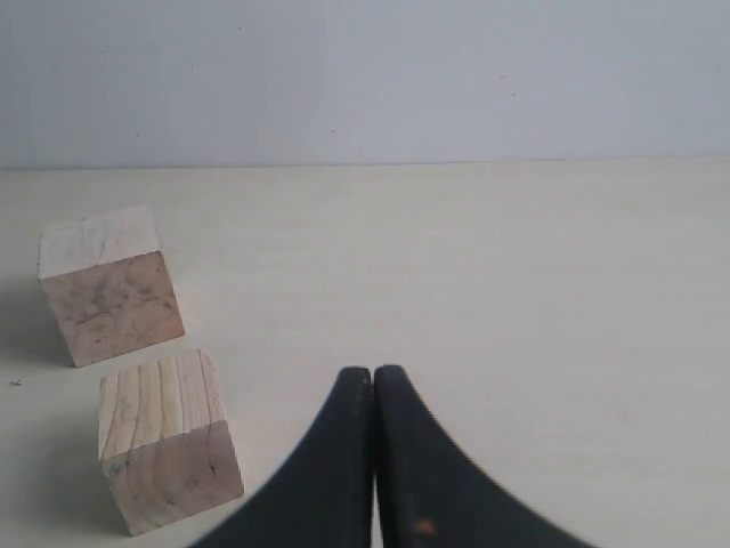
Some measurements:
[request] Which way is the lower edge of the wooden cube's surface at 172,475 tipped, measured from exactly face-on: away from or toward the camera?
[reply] away
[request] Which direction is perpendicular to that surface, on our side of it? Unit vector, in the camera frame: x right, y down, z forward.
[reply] x=0.39, y=0.48, z=-0.79
